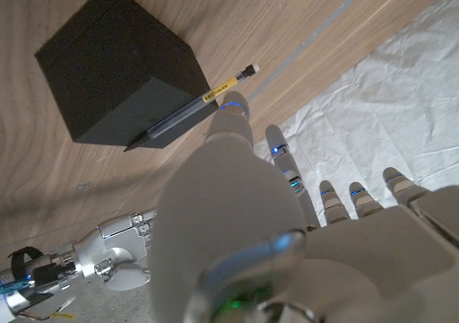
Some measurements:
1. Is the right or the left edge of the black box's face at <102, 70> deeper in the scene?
Left.
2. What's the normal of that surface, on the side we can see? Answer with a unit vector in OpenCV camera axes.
x=-0.45, y=0.00, z=-0.89
